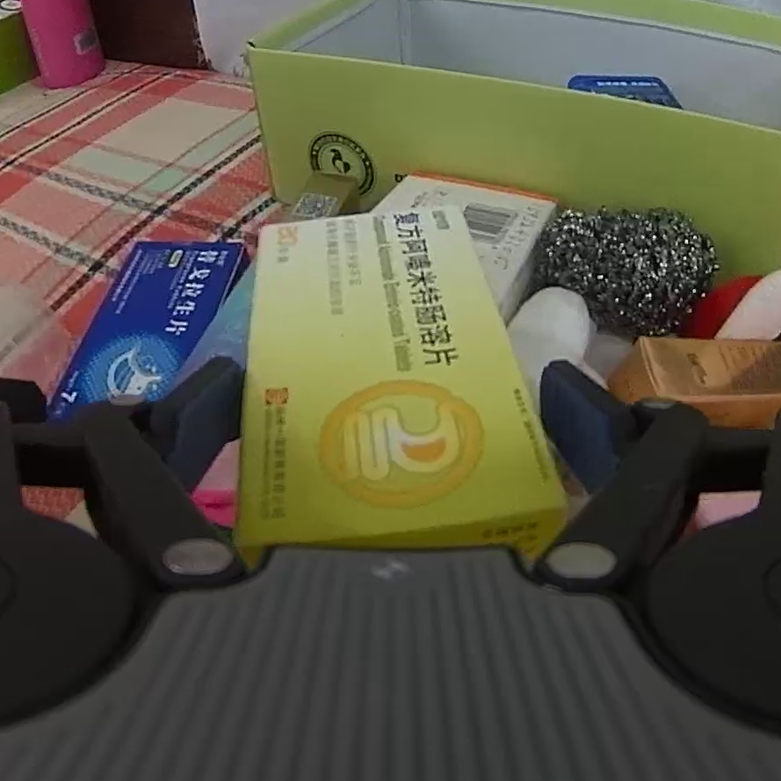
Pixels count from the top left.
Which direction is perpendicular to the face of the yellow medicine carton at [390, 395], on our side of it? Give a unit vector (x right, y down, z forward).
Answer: (-0.07, -0.66, -0.75)
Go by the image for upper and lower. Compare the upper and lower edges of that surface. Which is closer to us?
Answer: The lower edge.
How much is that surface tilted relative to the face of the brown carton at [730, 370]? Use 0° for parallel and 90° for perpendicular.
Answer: 18°.
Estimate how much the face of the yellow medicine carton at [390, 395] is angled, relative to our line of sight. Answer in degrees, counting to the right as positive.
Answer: -6
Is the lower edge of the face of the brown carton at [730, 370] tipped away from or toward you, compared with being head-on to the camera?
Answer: Toward me.
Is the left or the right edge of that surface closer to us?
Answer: The left edge.
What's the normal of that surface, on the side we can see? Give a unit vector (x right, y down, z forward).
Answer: (0.19, -0.51, -0.84)
